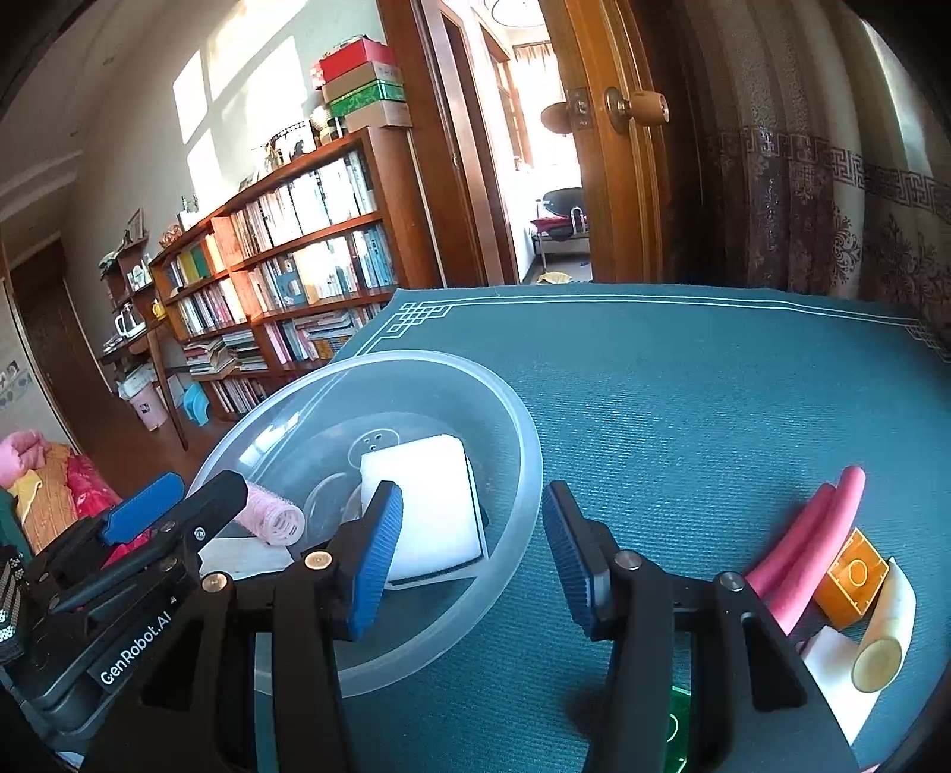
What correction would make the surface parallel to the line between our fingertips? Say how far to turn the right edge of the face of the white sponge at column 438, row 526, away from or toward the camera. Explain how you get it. Normal (right, down, forward): (0.01, -0.54, -0.84)
Line between the fingertips: (1.00, 0.00, 0.02)
Result: 0 degrees.
